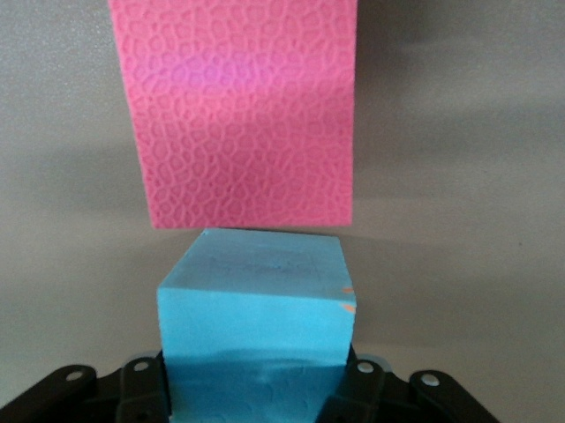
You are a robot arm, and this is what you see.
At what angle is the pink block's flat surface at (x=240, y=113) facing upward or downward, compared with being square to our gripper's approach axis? 14 degrees downward
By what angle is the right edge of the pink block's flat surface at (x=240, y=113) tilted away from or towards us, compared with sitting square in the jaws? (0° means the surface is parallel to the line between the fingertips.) 2 degrees towards us
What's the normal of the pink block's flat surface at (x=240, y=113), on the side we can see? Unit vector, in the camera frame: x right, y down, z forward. [-0.04, 0.32, -0.95]
